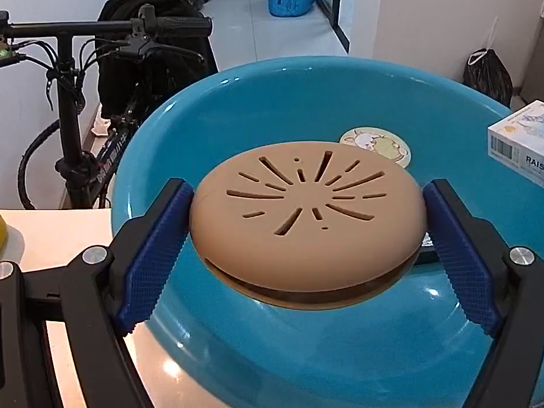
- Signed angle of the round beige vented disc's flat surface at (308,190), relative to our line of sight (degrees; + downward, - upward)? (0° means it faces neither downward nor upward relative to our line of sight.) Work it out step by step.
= Normal (right, down, forward): (-0.07, -0.71, -0.70)
Result: -48
